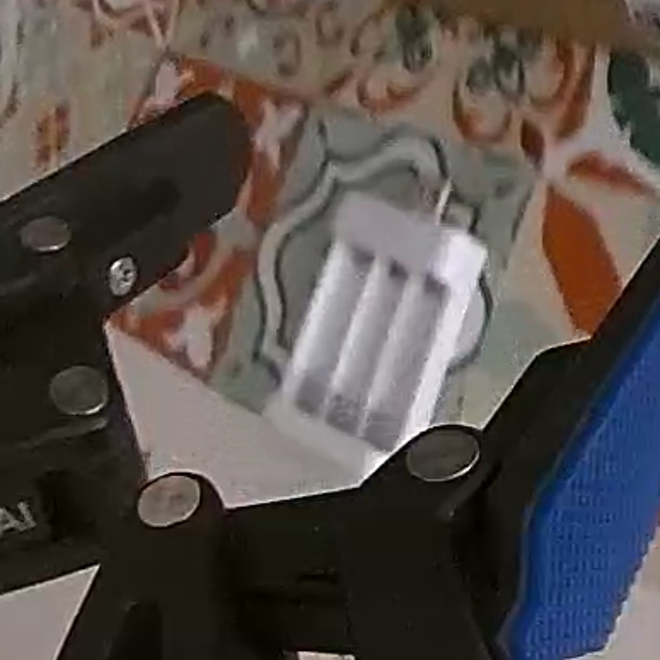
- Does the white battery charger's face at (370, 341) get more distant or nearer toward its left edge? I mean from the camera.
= More distant.
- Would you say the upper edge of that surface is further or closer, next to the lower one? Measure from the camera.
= Further.
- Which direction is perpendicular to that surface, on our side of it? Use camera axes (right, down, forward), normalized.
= x=-0.56, y=-0.30, z=-0.77
